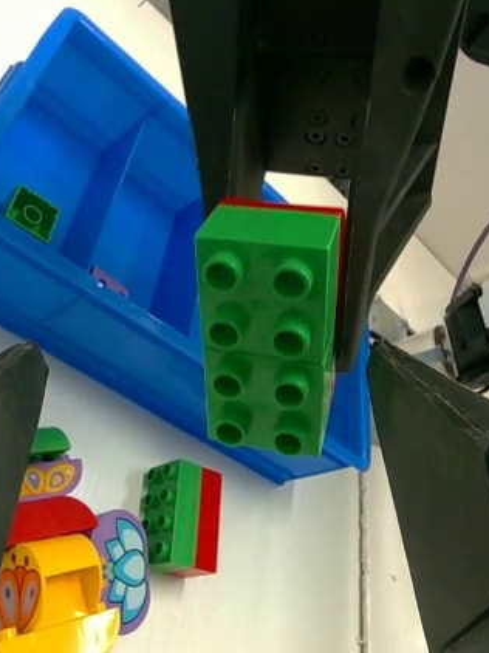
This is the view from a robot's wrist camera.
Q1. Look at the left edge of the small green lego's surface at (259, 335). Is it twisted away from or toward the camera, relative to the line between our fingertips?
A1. Away from the camera.

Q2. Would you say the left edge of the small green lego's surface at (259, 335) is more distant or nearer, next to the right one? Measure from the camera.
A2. More distant.

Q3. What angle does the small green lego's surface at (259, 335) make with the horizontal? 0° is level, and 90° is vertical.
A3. 77°.

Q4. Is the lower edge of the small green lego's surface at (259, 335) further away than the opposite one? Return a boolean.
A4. True

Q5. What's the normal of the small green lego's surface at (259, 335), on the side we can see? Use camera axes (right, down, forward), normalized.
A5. [-0.15, 0.51, -0.85]

